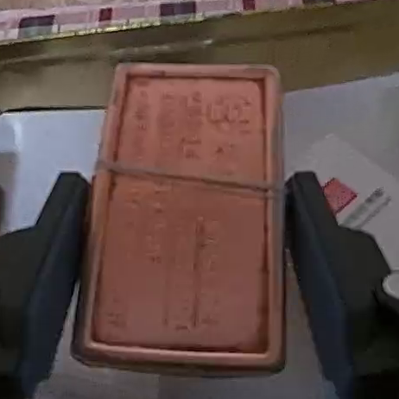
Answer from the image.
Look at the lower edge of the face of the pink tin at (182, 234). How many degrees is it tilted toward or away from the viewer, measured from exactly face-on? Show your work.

Normal (right, down, forward): x=0.02, y=-0.39, z=-0.92
Result: Toward by 19°.

